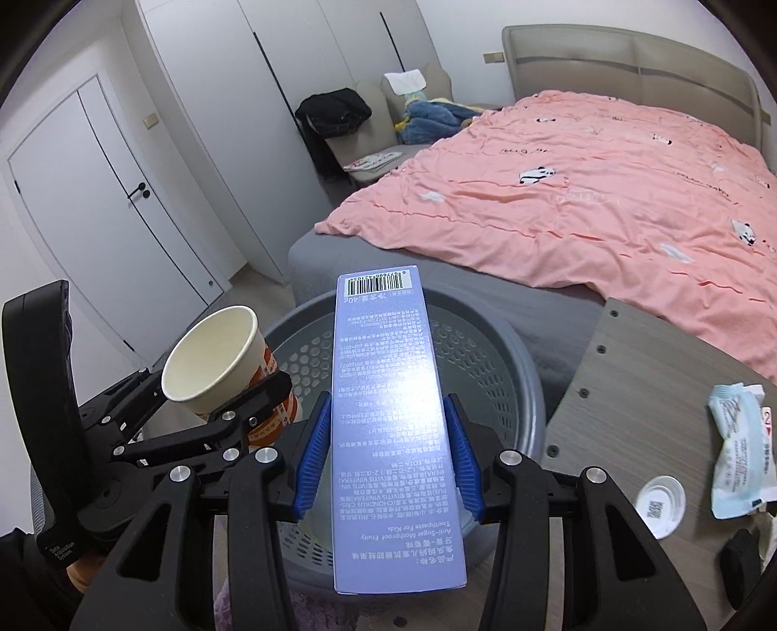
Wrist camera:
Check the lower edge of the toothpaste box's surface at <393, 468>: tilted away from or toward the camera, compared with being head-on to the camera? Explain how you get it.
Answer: Normal (right, down, forward): (-0.14, -0.69, -0.71)
Result: Toward
